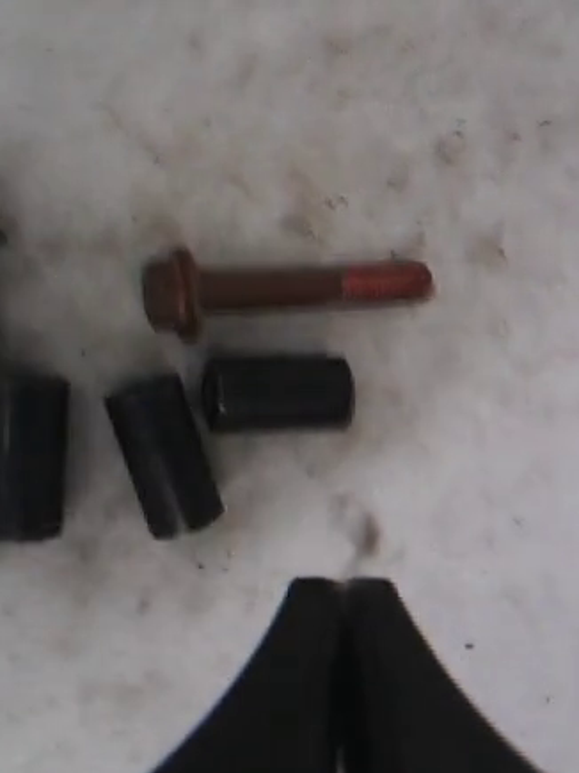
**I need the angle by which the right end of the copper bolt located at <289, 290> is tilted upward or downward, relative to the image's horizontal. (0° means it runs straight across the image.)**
upward by 3 deg

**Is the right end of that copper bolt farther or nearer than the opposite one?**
farther

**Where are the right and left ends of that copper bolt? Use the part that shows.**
<432, 281> and <144, 298>

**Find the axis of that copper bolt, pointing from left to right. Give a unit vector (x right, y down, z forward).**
(0.90, -0.10, 0.41)

